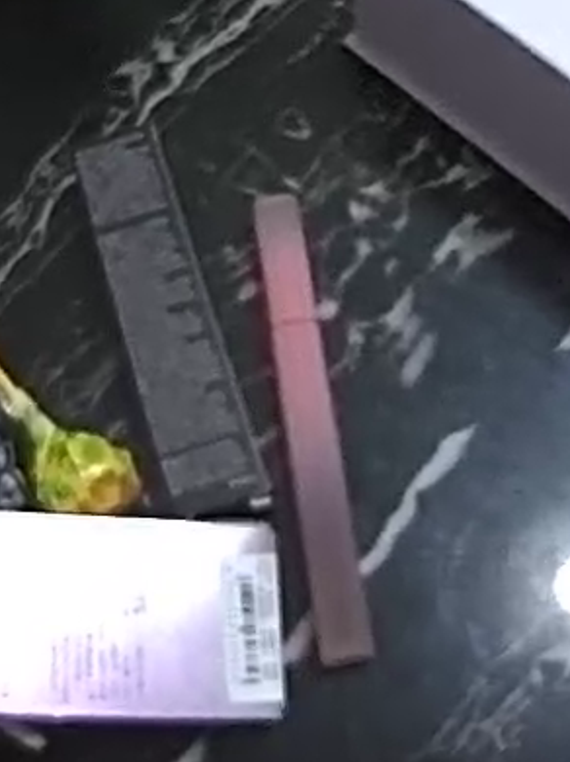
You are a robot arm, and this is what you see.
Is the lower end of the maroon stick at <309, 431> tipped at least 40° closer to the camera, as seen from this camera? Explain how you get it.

Ends: lower <347, 667>; upper <274, 194>
Axis, upper to lower (right, down, forward): [0.13, 0.93, -0.34]
Result: nope

